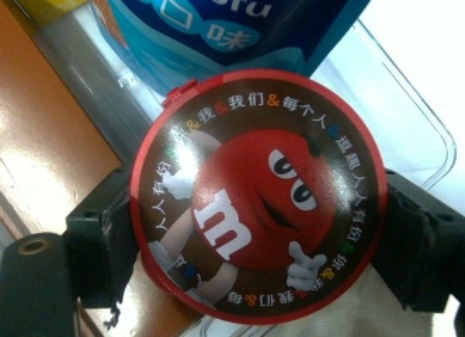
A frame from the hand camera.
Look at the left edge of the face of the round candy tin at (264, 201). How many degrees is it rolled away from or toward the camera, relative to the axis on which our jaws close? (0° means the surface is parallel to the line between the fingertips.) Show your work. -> Normal (right, down, forward): (0.04, 0.07, -1.00)
Line between the fingertips: (1.00, 0.01, 0.05)
Result: away by 1°
